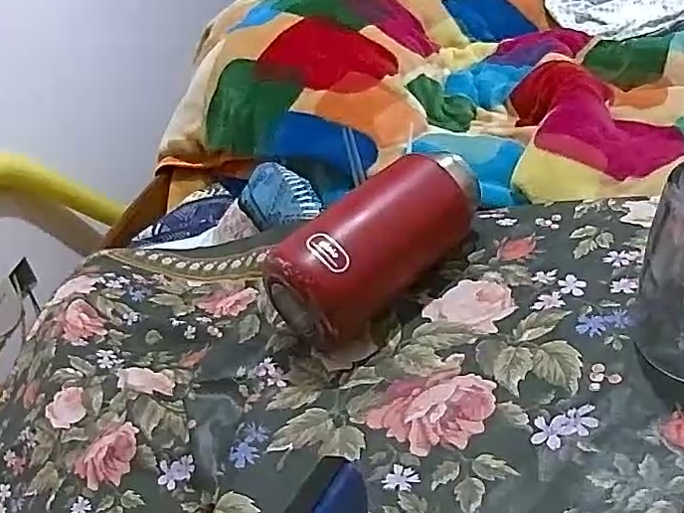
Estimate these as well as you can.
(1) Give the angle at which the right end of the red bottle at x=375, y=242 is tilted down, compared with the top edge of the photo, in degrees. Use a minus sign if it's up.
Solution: -39
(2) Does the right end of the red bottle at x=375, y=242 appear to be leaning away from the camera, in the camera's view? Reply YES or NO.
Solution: YES
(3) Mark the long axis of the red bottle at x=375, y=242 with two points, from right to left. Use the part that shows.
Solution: x=471, y=169 and x=283, y=319
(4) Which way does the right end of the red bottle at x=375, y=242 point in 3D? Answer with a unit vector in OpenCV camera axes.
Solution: [0.71, -0.55, 0.43]
